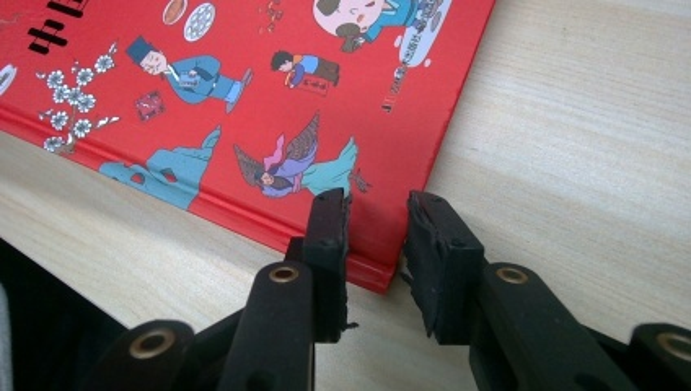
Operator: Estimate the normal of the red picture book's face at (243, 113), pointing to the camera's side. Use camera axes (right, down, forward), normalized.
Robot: x=-0.20, y=-0.20, z=-0.96
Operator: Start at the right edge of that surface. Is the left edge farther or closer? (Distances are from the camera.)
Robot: farther
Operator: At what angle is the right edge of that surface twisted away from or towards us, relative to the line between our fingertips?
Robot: 12 degrees towards
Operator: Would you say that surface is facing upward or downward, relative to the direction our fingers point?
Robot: up
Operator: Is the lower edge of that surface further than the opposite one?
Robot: no
